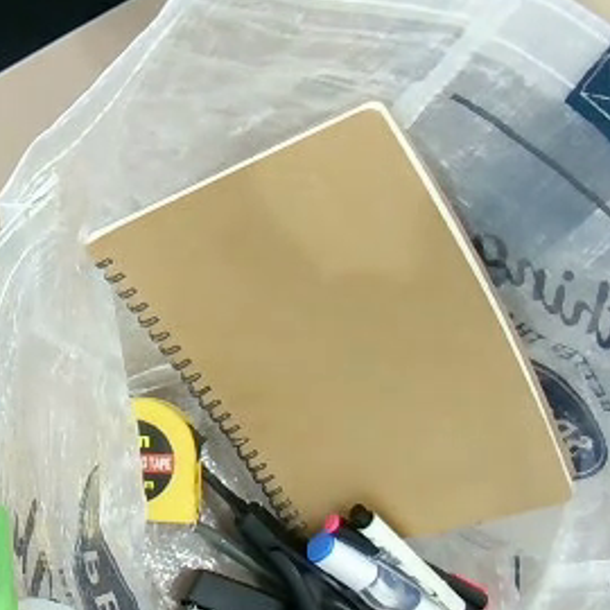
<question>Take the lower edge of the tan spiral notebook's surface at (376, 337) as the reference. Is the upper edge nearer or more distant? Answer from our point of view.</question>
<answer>nearer</answer>
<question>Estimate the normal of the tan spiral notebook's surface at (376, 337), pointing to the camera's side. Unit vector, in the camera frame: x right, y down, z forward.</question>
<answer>(-0.15, 0.55, -0.82)</answer>
